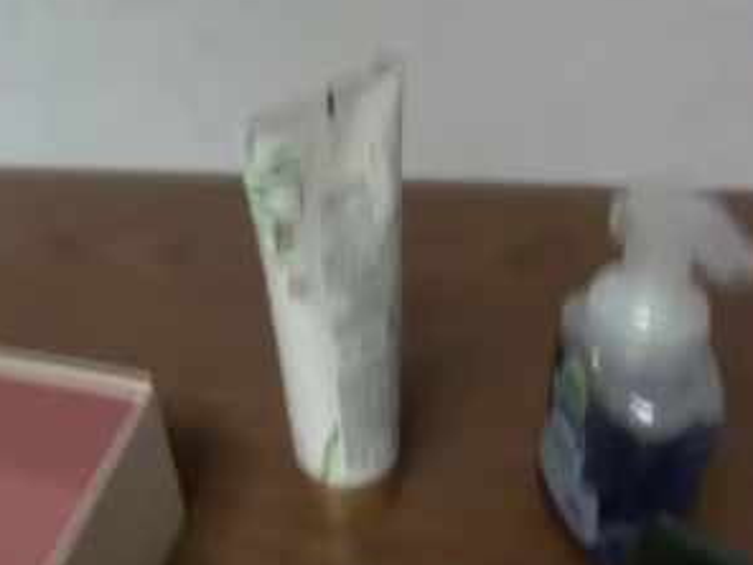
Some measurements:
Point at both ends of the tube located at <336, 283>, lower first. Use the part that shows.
<352, 502> and <318, 66>
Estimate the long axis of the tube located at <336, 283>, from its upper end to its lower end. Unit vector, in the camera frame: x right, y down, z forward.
[0.04, 0.83, 0.56]
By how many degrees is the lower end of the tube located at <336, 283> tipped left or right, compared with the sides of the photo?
4 degrees right
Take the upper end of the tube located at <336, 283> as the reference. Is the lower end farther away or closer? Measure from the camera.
farther away
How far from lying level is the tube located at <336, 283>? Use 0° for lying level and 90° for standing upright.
85 degrees
